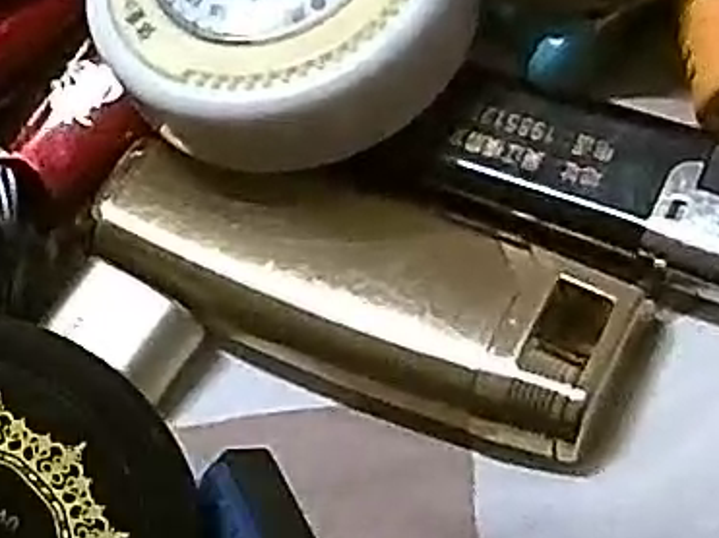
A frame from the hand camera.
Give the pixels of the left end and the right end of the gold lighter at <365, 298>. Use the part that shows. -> <98, 199> and <629, 397>
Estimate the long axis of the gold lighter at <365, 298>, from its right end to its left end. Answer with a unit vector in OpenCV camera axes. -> x=-0.86, y=-0.31, z=0.41
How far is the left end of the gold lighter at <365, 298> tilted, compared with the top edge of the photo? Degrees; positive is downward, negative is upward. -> -20
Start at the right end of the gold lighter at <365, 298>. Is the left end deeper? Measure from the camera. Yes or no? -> Yes.
